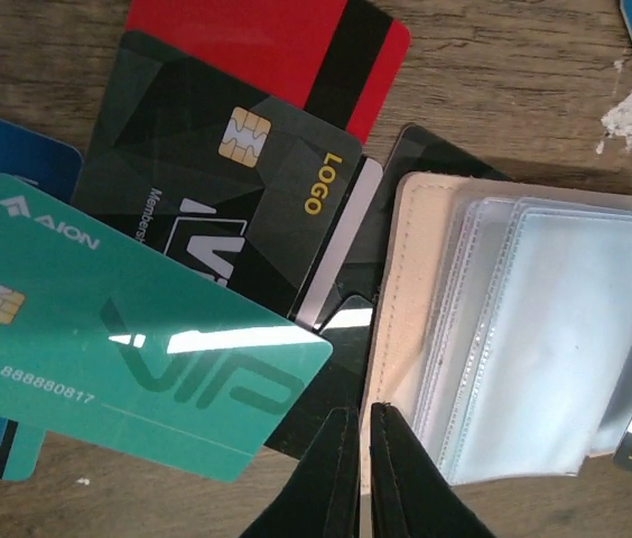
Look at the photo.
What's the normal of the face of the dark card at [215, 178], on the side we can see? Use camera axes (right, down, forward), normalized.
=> [0.20, 0.35, -0.92]
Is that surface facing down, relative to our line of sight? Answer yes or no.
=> yes
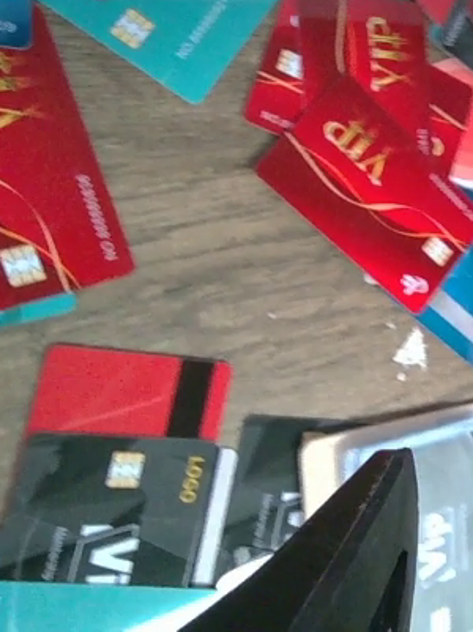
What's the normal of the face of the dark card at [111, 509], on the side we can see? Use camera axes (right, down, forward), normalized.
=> [0.21, 0.09, -0.97]
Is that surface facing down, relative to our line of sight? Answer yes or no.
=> yes
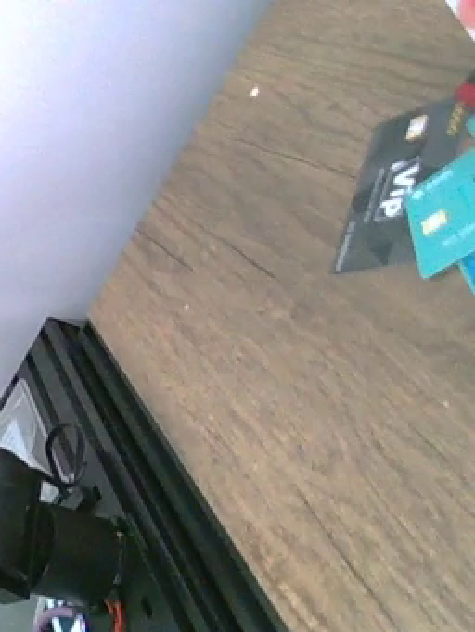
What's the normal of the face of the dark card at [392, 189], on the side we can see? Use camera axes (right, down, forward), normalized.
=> [-0.75, -0.33, -0.57]
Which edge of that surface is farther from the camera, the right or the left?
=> left
